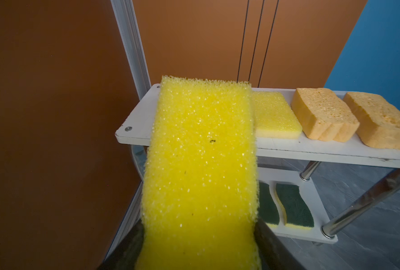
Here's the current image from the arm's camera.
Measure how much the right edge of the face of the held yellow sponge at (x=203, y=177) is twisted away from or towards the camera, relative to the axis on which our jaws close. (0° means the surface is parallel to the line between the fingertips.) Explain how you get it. Normal (right, down, forward): (0.05, -0.37, -0.93)
Line between the fingertips: (1.00, 0.00, 0.01)
Result: 3 degrees away.
